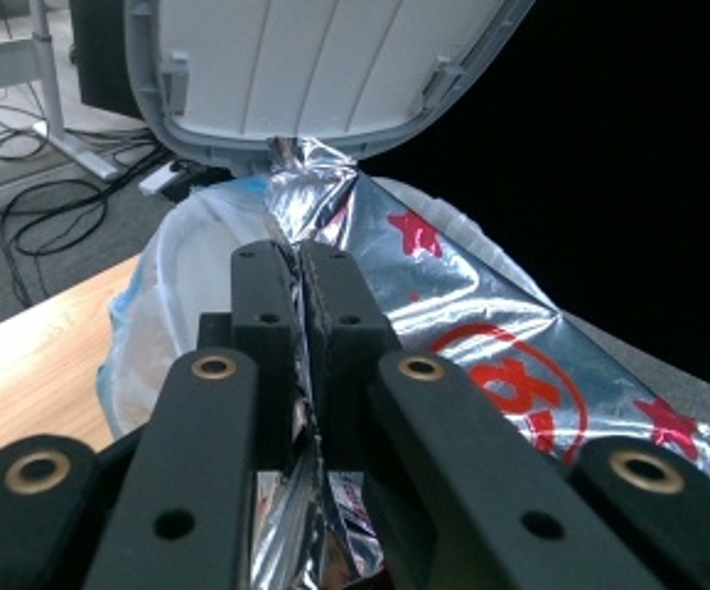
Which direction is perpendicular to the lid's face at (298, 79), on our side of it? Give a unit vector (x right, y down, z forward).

(0.31, 0.86, -0.41)

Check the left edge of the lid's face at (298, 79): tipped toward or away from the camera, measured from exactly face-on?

Toward the camera.

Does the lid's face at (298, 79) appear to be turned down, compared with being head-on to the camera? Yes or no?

Yes.

